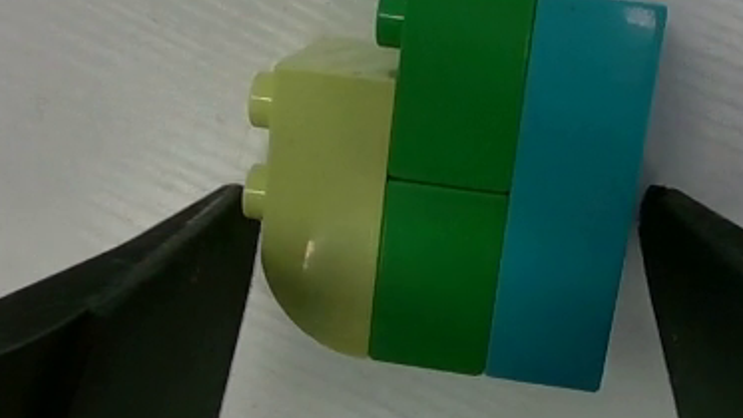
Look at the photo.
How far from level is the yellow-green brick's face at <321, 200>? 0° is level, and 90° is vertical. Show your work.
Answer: Normal (right, down, forward): [-0.20, 0.33, -0.92]
Up: [-0.16, 0.34, -0.93]
Result: 3°
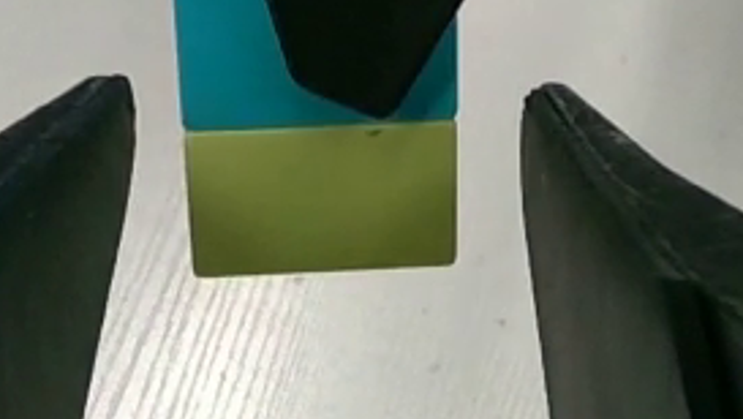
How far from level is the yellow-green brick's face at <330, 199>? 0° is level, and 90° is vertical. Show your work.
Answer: Normal (right, down, forward): [0.04, 0.50, -0.87]
Up: [-0.14, -0.07, -0.99]
Result: 35°
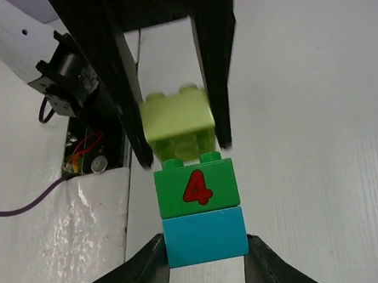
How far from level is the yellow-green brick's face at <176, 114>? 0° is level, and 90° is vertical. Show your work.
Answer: Normal (right, down, forward): [-0.10, -0.31, -0.95]
Up: [-0.39, -0.47, -0.79]
Result: 21°
